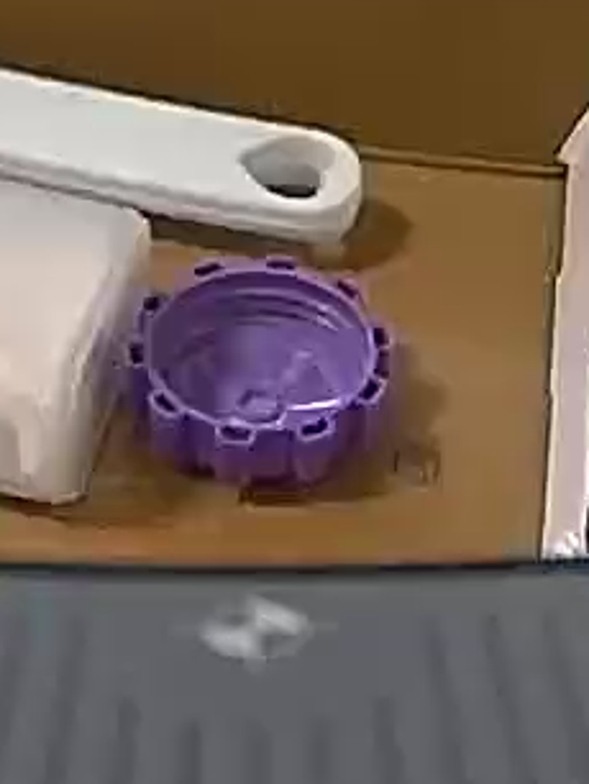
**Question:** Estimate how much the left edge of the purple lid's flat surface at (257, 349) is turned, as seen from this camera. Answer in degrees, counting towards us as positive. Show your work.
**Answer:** Normal (right, down, forward): x=0.05, y=-0.64, z=-0.77
Result: 3

